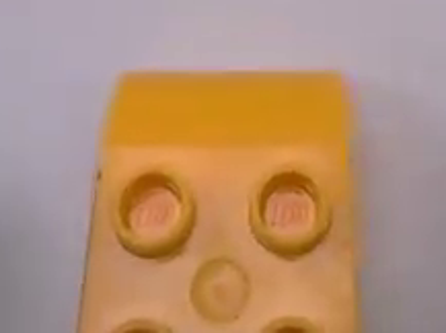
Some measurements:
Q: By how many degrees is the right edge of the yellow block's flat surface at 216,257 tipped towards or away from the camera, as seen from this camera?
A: 3° towards
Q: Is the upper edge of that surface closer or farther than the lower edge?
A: farther
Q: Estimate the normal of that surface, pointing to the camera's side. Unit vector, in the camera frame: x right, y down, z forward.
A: [-0.05, -0.27, -0.96]
